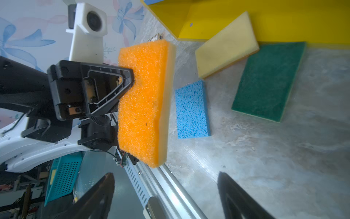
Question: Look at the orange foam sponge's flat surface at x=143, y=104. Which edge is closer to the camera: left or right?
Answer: right

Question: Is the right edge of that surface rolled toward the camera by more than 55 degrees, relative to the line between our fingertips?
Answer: no

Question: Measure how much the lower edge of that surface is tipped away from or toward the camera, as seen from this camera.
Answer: 2 degrees away

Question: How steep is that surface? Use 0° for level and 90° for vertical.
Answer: 15 degrees

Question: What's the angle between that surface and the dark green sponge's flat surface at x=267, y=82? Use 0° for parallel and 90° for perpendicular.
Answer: 16 degrees

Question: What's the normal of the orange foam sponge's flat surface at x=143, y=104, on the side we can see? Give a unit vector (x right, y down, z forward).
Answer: [-0.54, 0.05, -0.84]

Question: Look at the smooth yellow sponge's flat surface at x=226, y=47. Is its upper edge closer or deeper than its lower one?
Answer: deeper

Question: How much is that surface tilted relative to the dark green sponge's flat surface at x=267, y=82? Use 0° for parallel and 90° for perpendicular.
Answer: 10 degrees

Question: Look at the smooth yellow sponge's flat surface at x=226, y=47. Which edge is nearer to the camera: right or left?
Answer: right

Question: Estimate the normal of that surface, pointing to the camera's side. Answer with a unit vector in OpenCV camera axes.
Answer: [-0.73, -0.09, -0.68]

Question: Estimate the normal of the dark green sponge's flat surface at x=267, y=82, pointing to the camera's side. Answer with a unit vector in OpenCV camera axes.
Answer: [-0.61, -0.20, -0.77]

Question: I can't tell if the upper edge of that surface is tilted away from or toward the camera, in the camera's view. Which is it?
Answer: away

